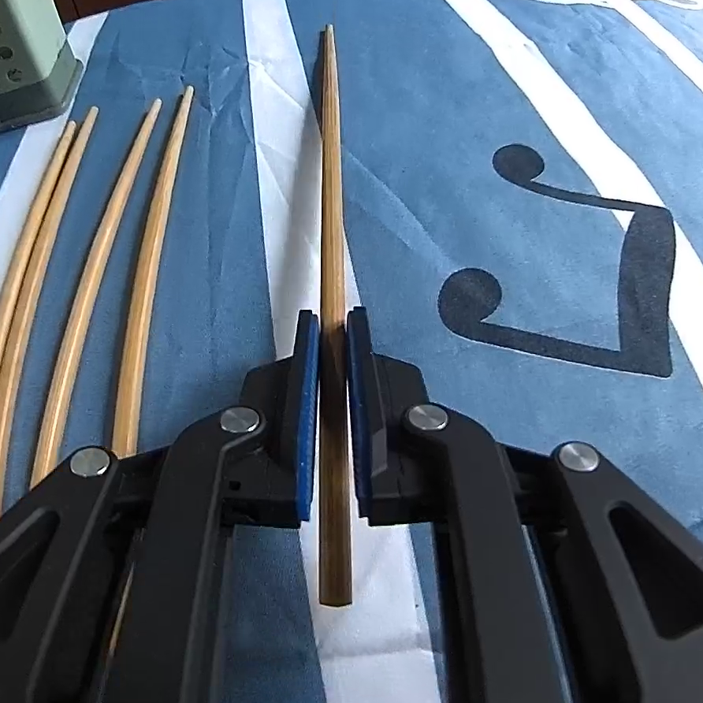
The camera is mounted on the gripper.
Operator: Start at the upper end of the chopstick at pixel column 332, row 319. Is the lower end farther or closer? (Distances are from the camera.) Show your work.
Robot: Ends: lower column 337, row 608; upper column 328, row 25
Axis, upper to lower (right, down, forward): [0.03, 0.89, -0.45]
Result: Closer.
